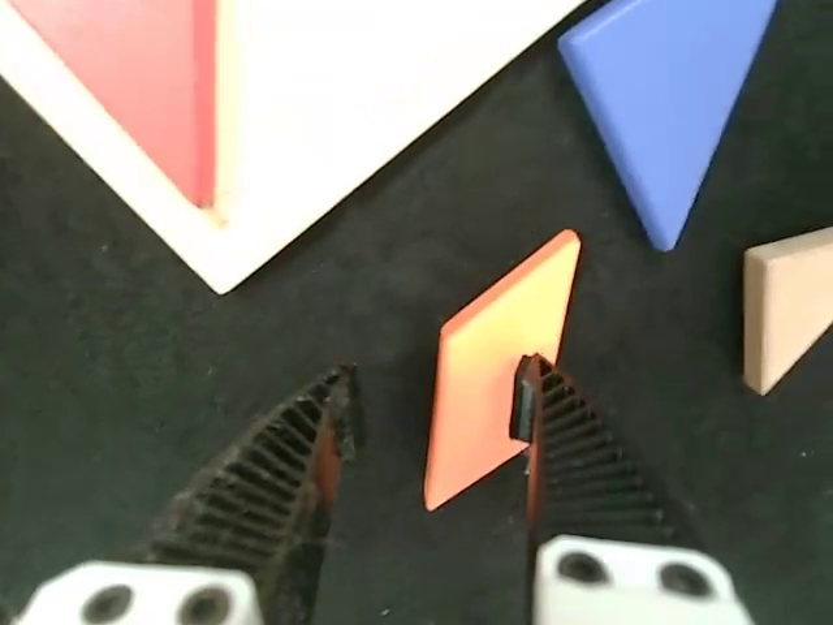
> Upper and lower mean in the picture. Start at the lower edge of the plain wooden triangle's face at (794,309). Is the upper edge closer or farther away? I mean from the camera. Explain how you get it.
Normal (right, down, forward): x=0.05, y=0.42, z=-0.91
Result: closer
